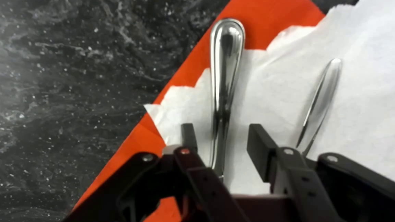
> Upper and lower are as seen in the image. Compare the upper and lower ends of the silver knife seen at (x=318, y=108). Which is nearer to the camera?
Upper.
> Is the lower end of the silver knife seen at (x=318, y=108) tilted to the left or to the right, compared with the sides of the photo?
Left.
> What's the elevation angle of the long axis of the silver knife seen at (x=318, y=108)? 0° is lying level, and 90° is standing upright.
0°.
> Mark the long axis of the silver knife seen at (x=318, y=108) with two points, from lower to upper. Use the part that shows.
(x=300, y=155) and (x=337, y=58)
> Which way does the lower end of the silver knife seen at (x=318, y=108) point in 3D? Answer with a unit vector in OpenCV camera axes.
x=-0.22, y=0.94, z=0.27
